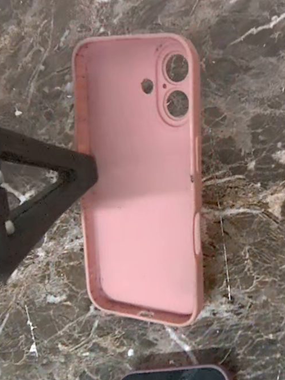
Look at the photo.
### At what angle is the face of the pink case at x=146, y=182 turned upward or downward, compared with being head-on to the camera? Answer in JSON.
{"direction": "down", "degrees": 9}

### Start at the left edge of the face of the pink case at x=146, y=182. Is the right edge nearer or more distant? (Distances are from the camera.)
Nearer

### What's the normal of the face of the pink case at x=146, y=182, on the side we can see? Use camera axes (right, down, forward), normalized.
(-0.54, 0.15, -0.83)

